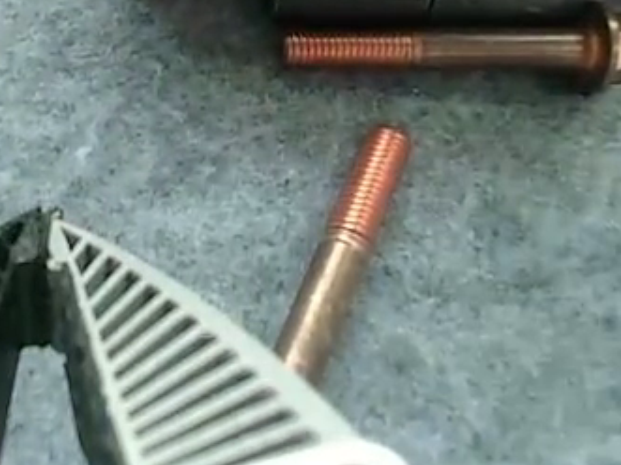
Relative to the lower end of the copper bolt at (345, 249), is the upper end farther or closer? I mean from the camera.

farther

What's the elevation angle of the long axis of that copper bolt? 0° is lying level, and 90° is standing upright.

3 deg

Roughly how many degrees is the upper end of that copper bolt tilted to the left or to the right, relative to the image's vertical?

22 deg to the right

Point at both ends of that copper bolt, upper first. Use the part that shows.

(395, 127) and (294, 373)

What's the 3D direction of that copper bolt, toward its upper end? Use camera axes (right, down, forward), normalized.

x=0.37, y=-0.84, z=0.40

